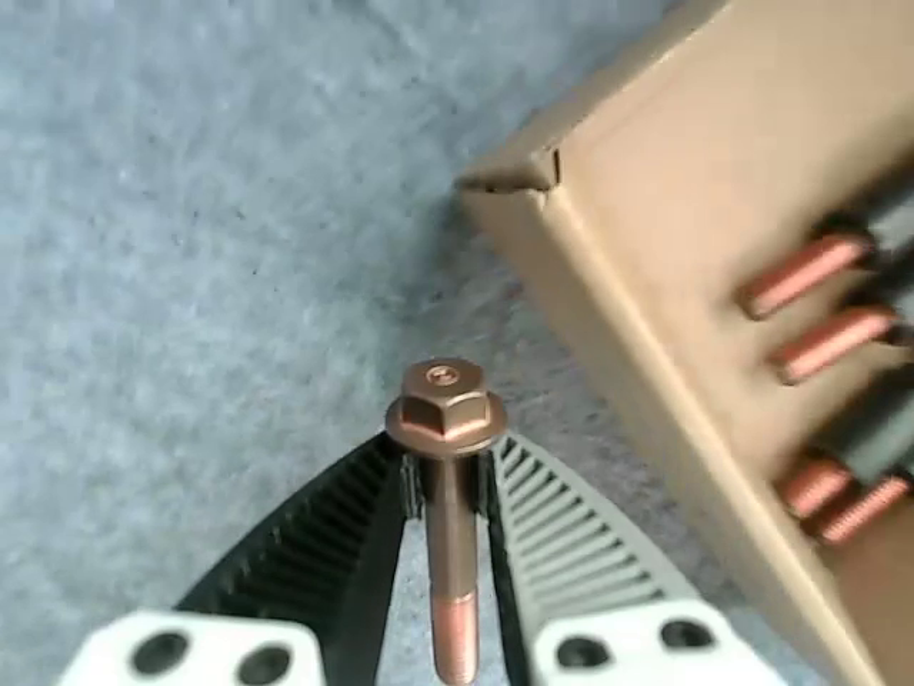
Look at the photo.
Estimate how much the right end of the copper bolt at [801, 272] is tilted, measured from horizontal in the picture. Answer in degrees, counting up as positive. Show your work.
Ends: right [865, 233]; left [742, 308]
Result: 31
